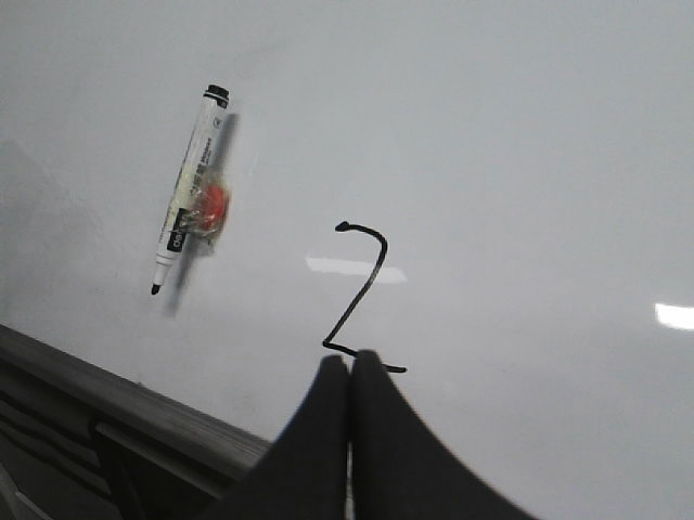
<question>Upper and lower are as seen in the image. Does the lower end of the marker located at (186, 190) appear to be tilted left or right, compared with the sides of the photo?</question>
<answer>left</answer>
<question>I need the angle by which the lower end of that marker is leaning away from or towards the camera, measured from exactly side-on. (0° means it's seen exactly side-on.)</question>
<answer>7° away</answer>
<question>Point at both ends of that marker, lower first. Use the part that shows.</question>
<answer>(153, 294) and (219, 86)</answer>
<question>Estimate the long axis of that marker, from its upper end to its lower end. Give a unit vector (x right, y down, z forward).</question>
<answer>x=-0.34, y=0.93, z=0.15</answer>
